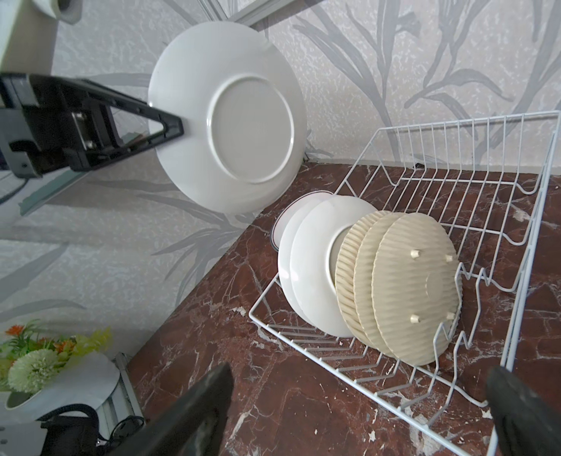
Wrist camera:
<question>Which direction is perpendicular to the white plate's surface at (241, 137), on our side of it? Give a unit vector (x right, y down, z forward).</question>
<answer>[0.46, 0.33, -0.82]</answer>
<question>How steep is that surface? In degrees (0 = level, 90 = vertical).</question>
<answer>88°</answer>
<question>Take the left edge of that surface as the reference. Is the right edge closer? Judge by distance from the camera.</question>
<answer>no</answer>
